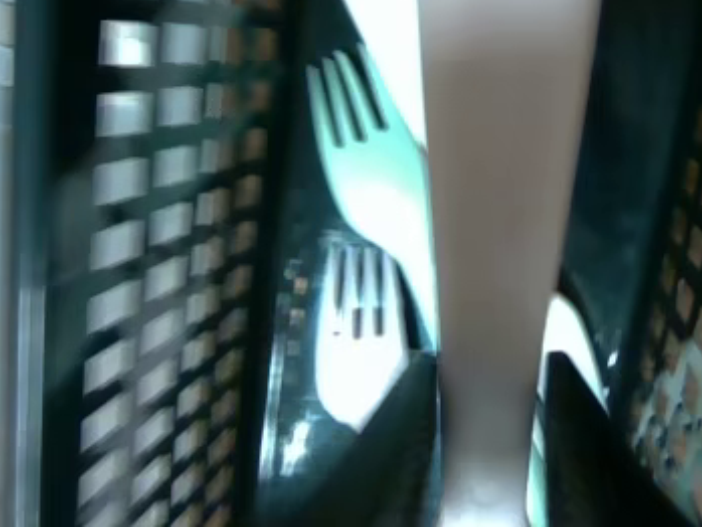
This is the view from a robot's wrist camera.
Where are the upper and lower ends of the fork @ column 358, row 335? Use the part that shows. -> column 363, row 244 and column 353, row 431
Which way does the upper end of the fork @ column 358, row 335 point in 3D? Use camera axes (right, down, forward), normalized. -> [0.04, -0.98, -0.20]
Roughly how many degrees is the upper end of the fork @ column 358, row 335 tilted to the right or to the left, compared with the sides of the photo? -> 3 deg to the right
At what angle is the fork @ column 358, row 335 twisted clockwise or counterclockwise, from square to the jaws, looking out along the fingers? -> 4 deg clockwise
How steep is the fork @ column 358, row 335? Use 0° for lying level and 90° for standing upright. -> 8 deg
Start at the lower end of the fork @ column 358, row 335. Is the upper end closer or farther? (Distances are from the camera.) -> closer
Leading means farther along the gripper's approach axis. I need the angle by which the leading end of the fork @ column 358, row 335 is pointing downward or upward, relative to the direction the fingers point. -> 68 deg upward
